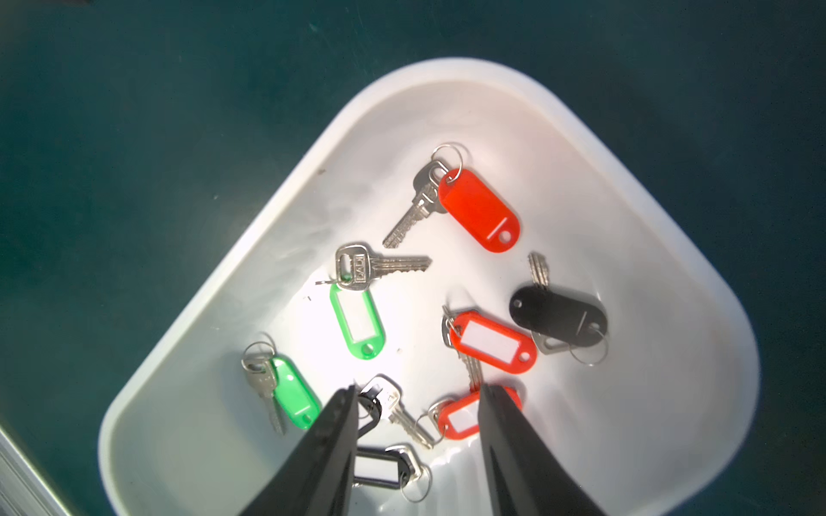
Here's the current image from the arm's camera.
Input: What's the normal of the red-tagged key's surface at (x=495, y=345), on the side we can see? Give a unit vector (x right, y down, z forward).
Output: (-0.11, 0.18, -0.98)
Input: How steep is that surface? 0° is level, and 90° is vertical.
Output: 2 deg
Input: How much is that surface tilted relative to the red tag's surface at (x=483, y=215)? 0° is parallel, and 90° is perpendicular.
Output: 3 deg
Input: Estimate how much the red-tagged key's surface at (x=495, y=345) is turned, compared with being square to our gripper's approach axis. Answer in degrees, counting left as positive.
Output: 7
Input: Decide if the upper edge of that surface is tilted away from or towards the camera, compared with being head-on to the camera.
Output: Towards
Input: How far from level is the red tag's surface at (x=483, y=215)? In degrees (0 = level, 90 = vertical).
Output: 5 deg
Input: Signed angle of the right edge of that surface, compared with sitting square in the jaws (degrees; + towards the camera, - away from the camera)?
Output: 4
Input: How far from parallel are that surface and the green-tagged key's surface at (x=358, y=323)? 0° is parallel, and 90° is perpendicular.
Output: 4 deg
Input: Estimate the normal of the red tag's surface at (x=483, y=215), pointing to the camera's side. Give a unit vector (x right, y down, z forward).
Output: (-0.07, 0.20, -0.98)
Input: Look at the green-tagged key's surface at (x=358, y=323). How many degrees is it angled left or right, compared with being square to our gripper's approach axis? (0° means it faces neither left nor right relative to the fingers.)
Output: Left by 9 deg
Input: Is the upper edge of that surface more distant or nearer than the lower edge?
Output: Nearer
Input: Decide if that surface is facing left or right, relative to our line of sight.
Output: Left
